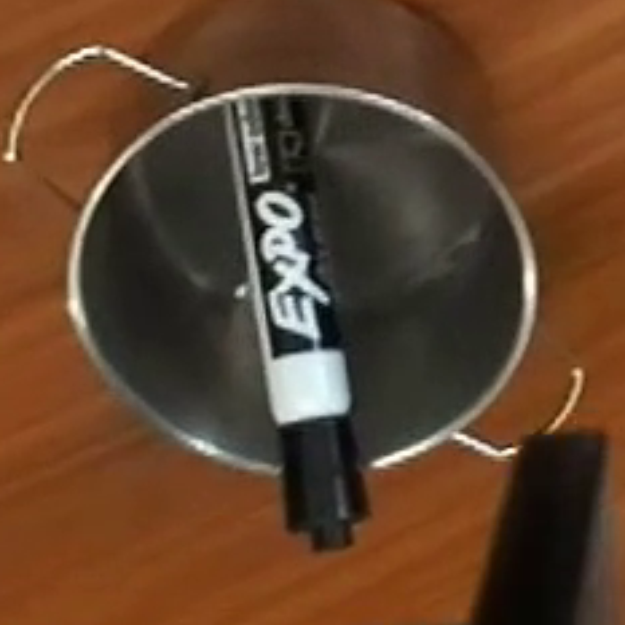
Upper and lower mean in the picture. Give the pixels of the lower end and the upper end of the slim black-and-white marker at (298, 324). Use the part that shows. (335, 550) and (261, 97)
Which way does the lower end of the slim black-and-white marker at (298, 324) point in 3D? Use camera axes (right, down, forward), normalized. x=0.16, y=0.96, z=-0.21
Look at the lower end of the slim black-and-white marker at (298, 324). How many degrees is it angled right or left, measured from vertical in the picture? 9° right
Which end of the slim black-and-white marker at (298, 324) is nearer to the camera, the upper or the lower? lower
